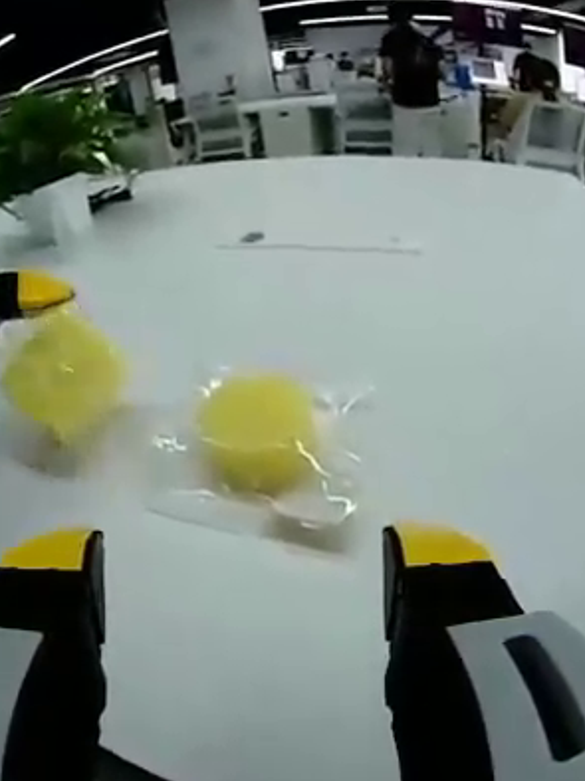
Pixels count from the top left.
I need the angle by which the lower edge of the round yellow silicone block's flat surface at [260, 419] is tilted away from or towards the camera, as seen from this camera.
38° towards the camera.
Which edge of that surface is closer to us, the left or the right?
The right edge.
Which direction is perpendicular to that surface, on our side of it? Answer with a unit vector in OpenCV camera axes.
(-0.14, -0.66, -0.74)
